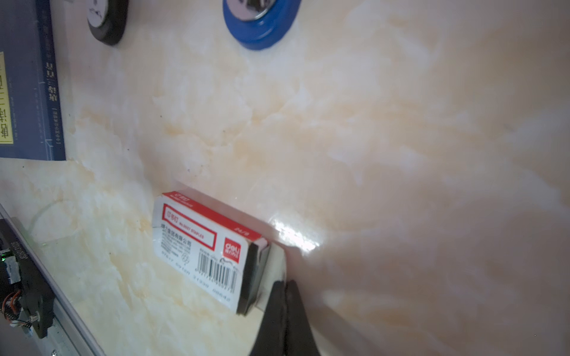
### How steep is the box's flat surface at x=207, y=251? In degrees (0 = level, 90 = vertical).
3°

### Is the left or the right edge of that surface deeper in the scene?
left

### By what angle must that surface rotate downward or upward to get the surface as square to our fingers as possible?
turn it down by 23°

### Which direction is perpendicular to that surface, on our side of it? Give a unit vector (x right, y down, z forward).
[-0.40, 0.06, -0.91]

